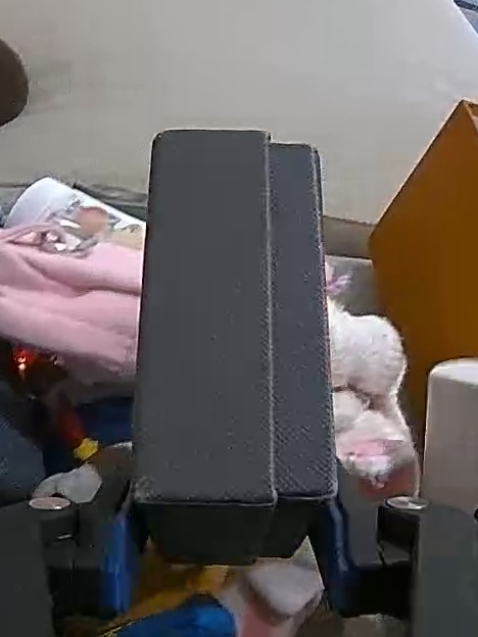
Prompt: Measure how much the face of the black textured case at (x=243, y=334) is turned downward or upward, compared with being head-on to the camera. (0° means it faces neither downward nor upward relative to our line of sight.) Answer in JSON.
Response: {"direction": "up", "degrees": 26}

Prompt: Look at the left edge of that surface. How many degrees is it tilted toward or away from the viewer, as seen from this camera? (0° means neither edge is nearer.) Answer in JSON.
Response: {"direction": "toward", "degrees": 2}

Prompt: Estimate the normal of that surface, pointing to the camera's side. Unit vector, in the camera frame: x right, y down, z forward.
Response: (0.02, -0.45, -0.89)

